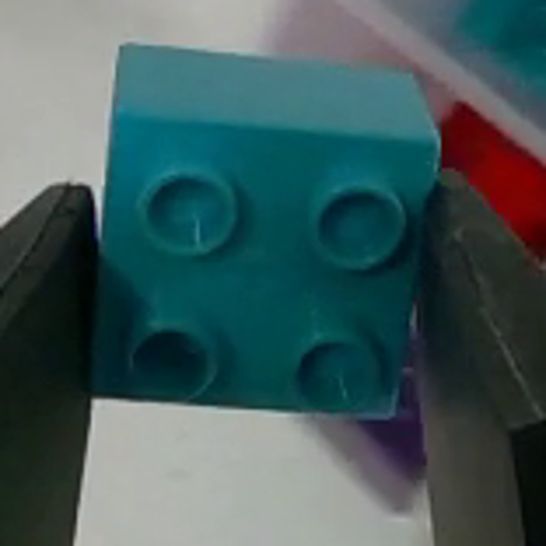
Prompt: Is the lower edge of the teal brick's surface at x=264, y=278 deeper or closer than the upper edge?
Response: Deeper.

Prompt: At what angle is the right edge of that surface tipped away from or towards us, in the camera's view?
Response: 3 deg away.

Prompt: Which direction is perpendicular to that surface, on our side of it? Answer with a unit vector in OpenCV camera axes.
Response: (0.05, 0.41, -0.91)

